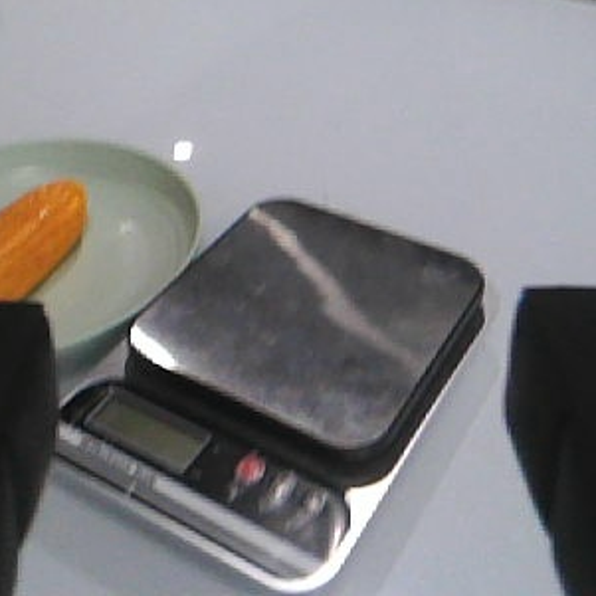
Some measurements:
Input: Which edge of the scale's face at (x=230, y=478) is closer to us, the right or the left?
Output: Right
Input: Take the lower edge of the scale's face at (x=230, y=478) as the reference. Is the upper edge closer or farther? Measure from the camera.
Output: Farther
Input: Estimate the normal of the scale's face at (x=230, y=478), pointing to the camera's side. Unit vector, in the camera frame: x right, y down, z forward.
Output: x=-0.10, y=-0.69, z=-0.71
